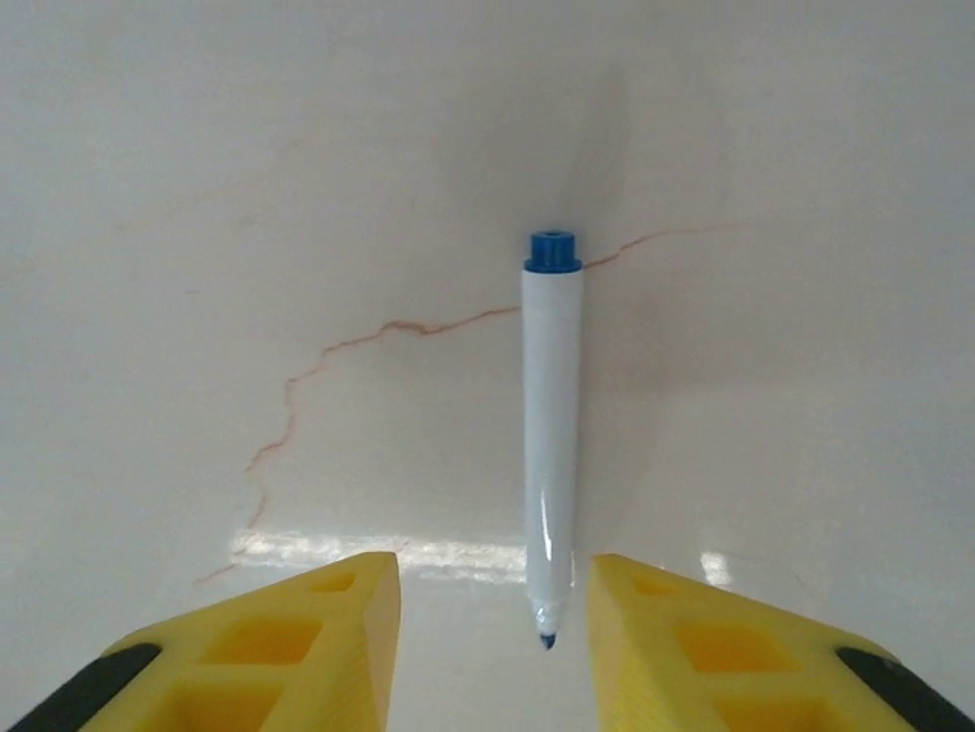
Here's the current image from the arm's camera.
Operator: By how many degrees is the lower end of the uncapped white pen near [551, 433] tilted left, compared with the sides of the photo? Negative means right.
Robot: 1
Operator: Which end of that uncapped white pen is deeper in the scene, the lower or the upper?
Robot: the lower end
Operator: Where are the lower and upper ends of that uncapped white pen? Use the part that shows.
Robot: [547, 647] and [554, 232]
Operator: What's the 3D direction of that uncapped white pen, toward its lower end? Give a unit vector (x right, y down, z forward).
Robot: [0.03, 0.91, 0.42]
